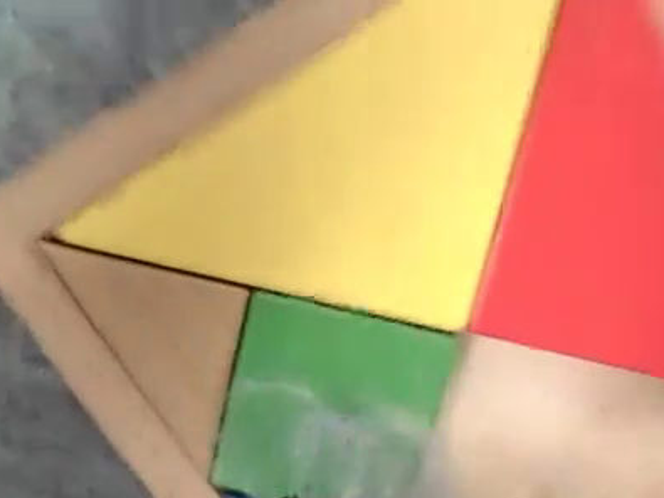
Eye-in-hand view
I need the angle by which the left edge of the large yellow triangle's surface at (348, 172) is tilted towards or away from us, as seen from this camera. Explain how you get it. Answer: Normal (right, down, forward): (0.00, 0.00, -1.00)
Result: 1° towards us
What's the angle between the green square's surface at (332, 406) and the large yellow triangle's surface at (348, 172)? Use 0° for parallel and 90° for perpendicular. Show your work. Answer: Normal (right, down, forward): (0.01, 0.08, -1.00)
Other normal: (0.00, 0.00, -1.00)
Result: 5°
